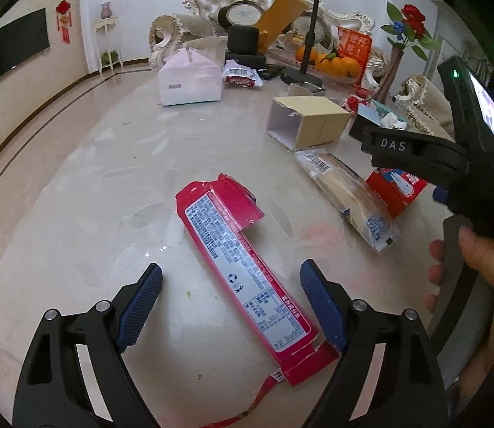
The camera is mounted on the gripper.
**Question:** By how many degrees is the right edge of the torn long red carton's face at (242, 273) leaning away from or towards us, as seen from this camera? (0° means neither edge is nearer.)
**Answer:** Towards by 11 deg

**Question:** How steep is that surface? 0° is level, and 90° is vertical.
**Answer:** 25 deg

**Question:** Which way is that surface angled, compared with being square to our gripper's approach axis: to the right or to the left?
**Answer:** Left

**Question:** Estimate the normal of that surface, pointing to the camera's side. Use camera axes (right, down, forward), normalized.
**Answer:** [-0.18, -0.30, -0.94]

